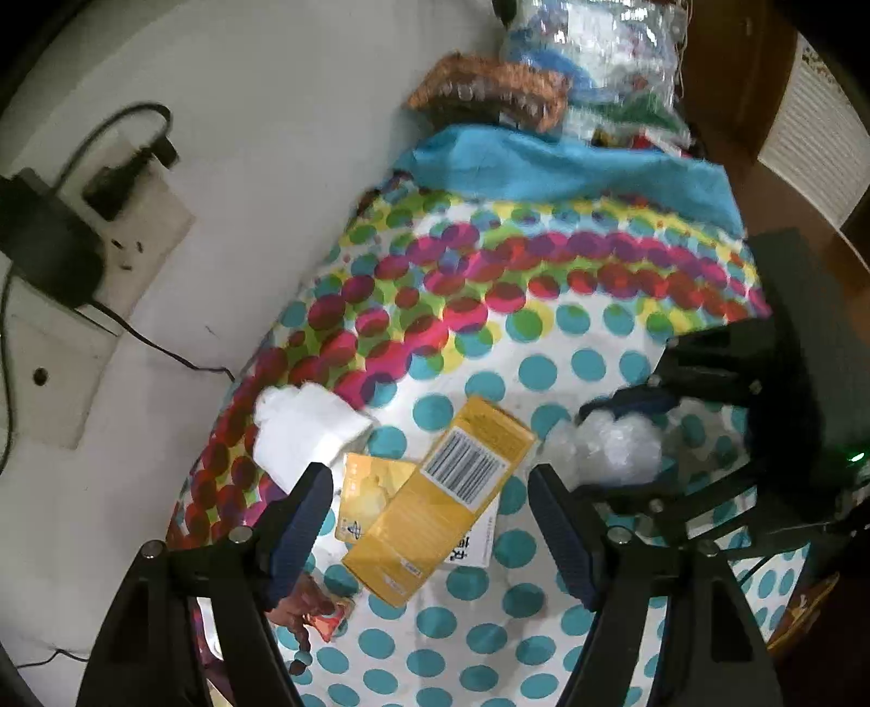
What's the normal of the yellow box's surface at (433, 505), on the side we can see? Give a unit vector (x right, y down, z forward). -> (-0.13, -0.38, -0.91)
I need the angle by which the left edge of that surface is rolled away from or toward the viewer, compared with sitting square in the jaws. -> Away by 9°.
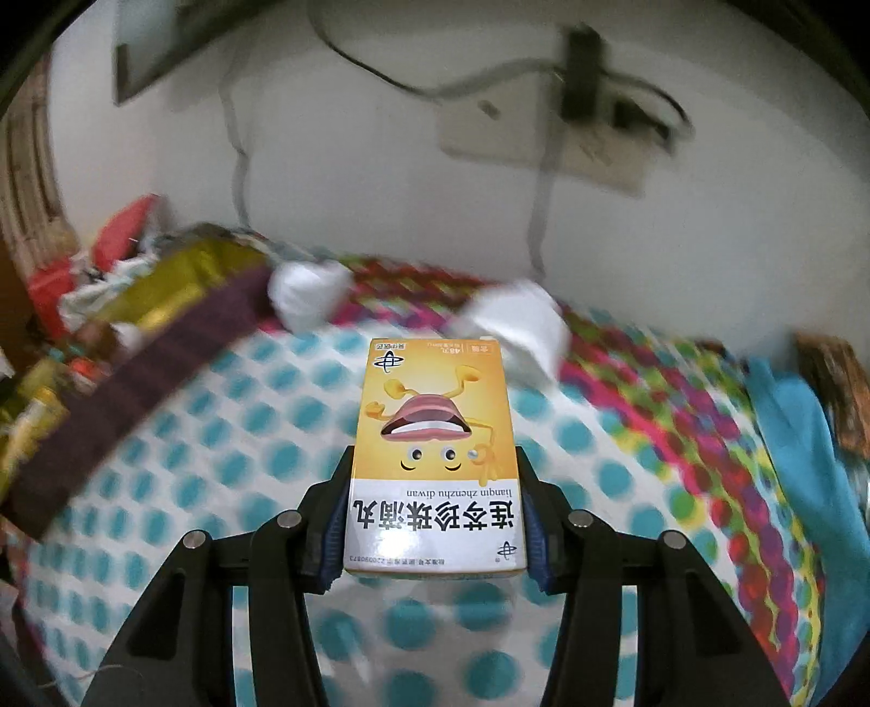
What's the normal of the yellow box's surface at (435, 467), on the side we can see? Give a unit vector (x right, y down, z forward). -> (-0.02, -0.66, -0.75)
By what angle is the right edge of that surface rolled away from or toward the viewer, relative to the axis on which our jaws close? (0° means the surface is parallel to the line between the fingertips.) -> Toward by 2°.
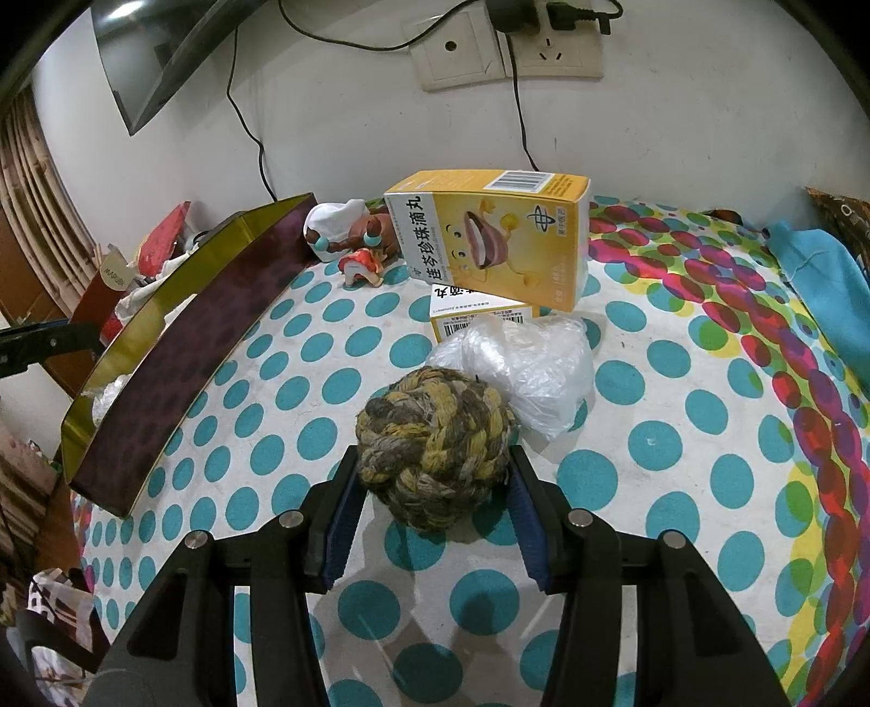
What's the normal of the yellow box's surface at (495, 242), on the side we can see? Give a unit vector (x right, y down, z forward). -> (-0.53, 0.68, -0.51)
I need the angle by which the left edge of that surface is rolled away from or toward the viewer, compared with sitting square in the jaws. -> Away by 32°.
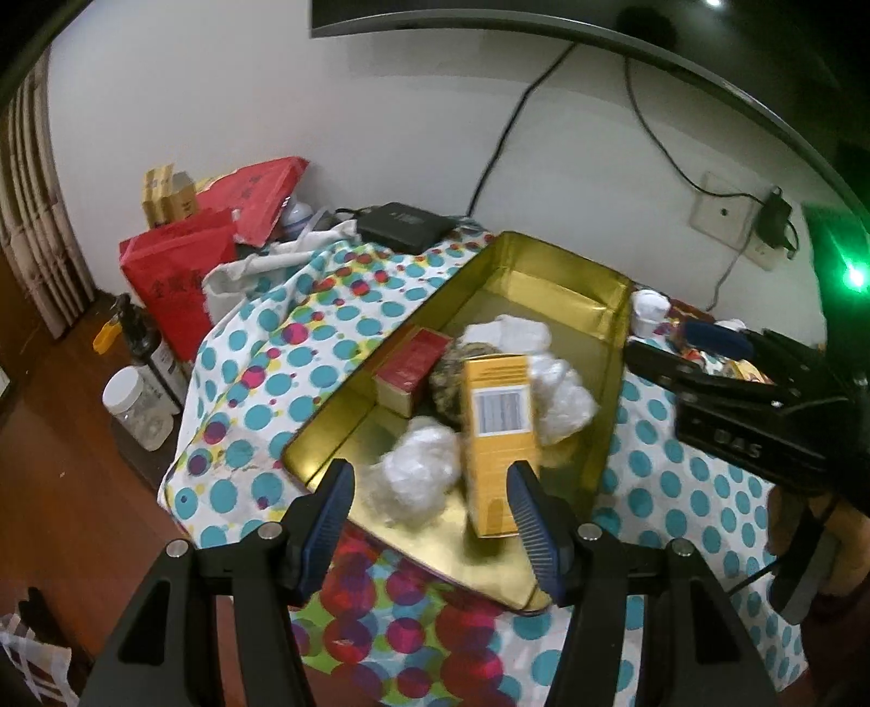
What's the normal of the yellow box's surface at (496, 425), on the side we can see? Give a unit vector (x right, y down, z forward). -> (0.01, -0.17, -0.99)
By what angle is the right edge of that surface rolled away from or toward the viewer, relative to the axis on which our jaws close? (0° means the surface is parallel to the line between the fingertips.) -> Toward by 1°.
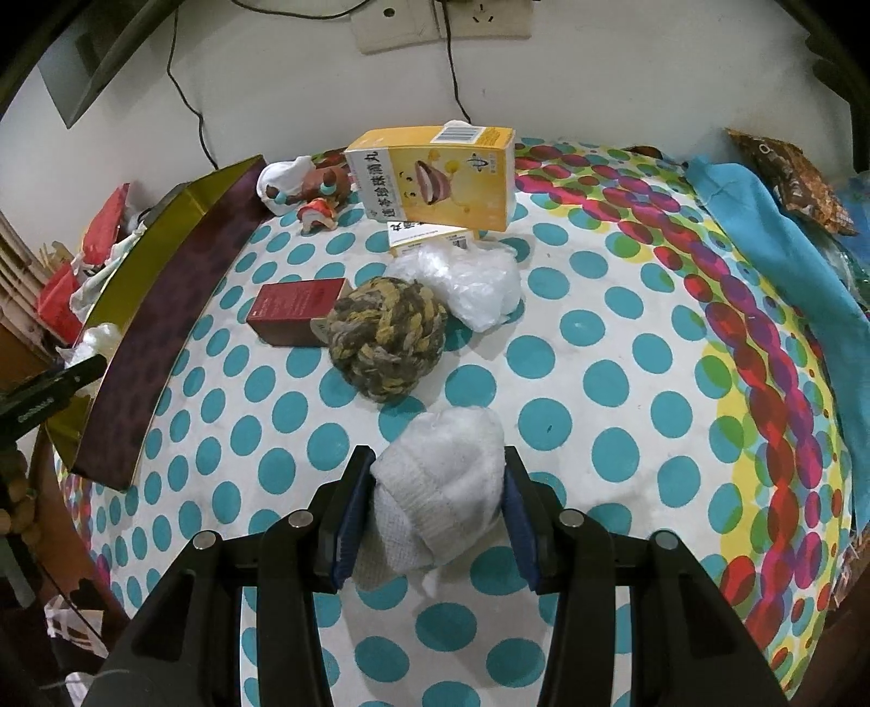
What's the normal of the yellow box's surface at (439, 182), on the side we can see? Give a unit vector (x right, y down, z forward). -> (-0.35, 0.81, -0.48)
